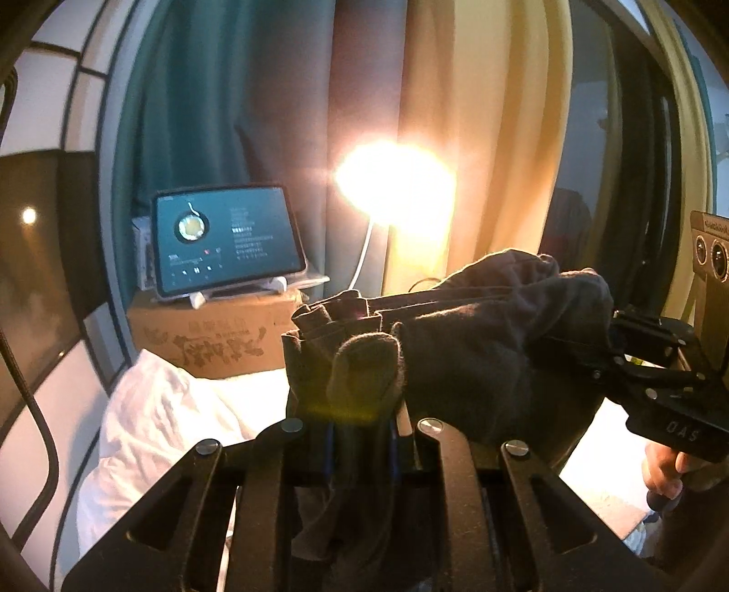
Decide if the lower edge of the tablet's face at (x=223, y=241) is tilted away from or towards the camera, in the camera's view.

Towards the camera.

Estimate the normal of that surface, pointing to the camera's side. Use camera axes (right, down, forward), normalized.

x=0.54, y=-0.18, z=-0.82

